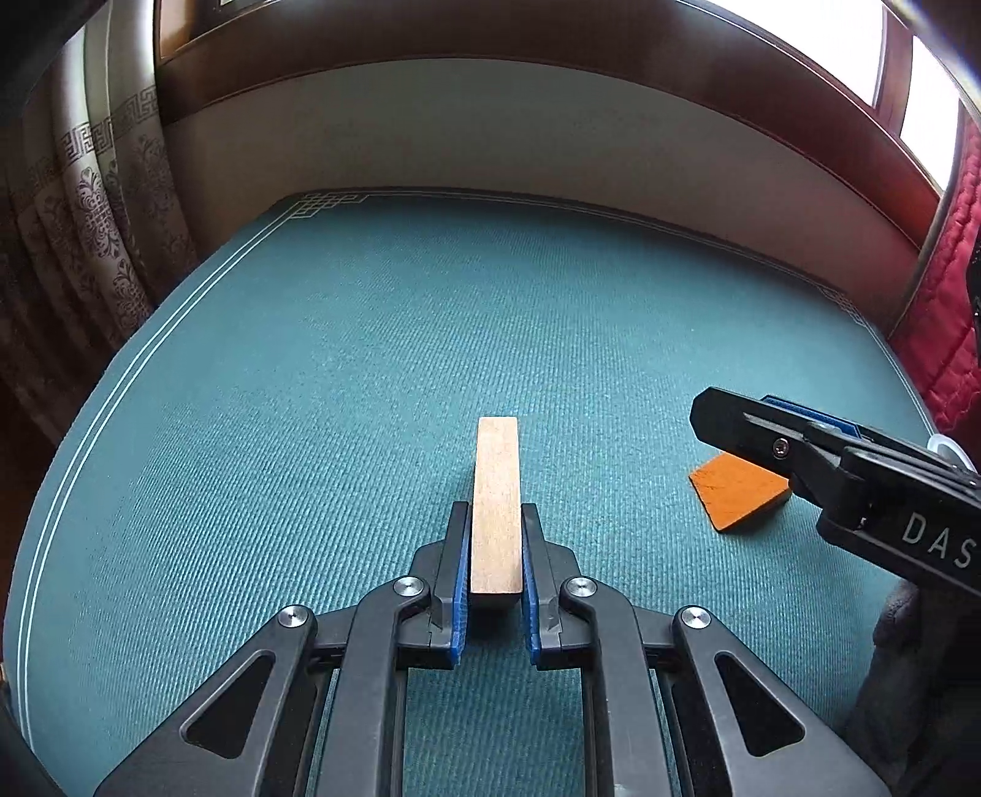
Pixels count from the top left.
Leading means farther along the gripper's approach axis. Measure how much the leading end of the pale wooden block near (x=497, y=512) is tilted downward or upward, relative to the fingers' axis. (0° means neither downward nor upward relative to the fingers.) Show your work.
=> Ends: upper (x=497, y=417); lower (x=496, y=607)
Axis, lower to upper (right, down, forward): x=0.01, y=-0.71, z=0.70
Fingers: x=-0.01, y=-0.22, z=0.98
Result: 33° upward.
